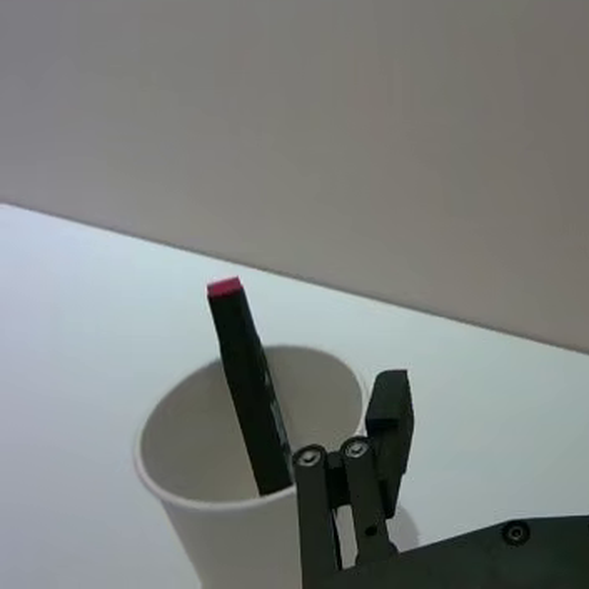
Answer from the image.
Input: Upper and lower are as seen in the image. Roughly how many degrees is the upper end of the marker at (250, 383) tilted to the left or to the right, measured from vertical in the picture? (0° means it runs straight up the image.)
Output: To the left by 15°.
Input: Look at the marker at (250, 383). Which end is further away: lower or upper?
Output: The lower end.
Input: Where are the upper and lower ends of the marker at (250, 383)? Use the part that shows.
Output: (222, 280) and (279, 490)
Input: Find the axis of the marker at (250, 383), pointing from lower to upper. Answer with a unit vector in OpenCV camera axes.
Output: (-0.26, -0.96, -0.10)
